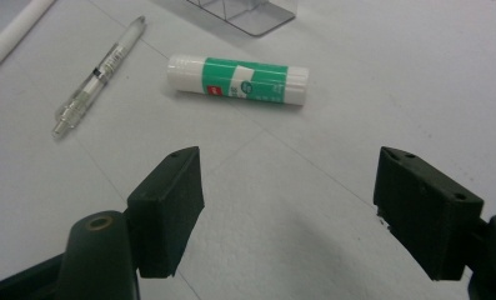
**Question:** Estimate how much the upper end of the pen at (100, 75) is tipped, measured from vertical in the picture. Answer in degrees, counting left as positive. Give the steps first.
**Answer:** Ends: upper (144, 17); lower (54, 137)
Result: -37

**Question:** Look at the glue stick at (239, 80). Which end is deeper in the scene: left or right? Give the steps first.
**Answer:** Ends: right (306, 88); left (167, 71)
Axis, left to right (right, down, forward): [0.98, 0.15, -0.15]
Result: Left.

